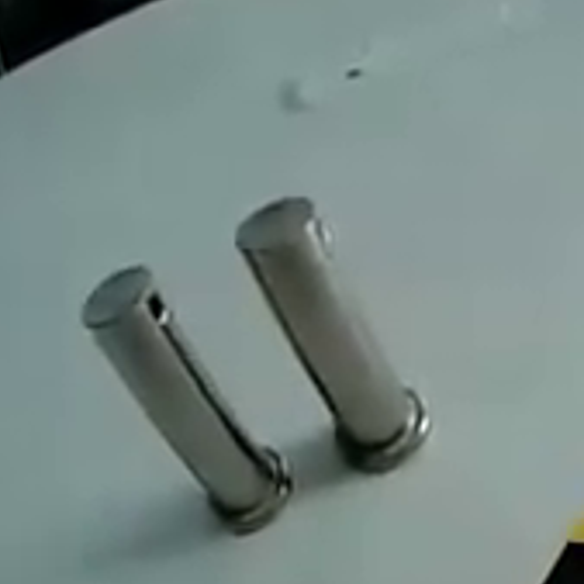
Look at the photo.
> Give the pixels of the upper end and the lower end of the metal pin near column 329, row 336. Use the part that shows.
column 266, row 206 and column 403, row 460
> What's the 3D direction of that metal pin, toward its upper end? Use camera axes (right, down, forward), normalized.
(-0.41, -0.77, -0.49)
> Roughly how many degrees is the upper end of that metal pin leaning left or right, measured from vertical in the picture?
Left by 28 degrees
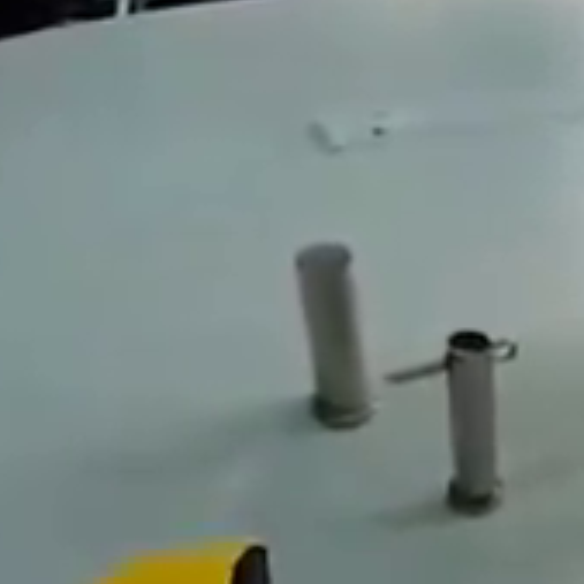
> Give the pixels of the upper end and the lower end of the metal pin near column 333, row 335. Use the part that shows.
column 322, row 243 and column 348, row 427
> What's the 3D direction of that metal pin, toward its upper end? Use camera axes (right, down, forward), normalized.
(-0.13, -0.85, -0.51)
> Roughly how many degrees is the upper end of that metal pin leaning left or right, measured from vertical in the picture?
Left by 8 degrees
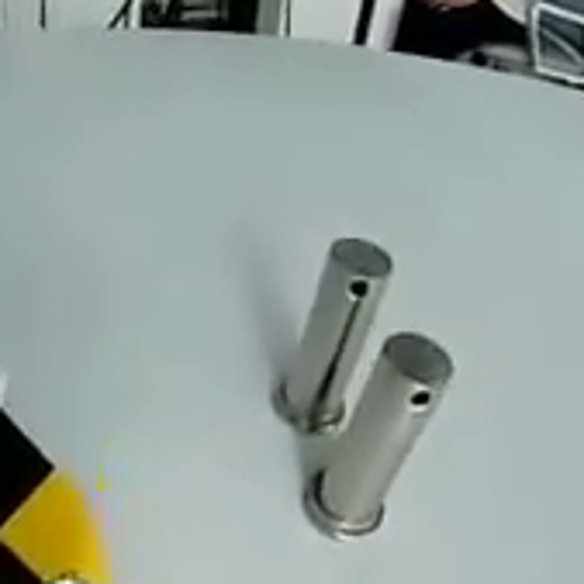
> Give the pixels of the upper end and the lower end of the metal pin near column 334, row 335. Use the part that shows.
column 365, row 241 and column 300, row 429
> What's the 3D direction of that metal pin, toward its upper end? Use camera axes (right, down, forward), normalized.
(0.23, -0.80, -0.56)
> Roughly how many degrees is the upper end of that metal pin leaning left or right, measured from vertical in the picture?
Right by 19 degrees
